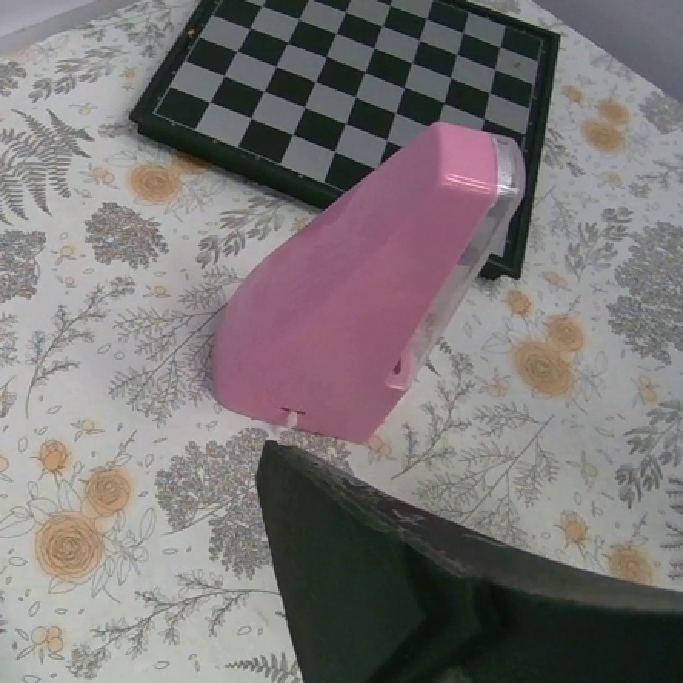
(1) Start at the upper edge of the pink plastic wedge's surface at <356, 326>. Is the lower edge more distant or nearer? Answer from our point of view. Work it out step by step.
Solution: Normal (right, down, forward): x=0.01, y=0.77, z=-0.64
Result: more distant
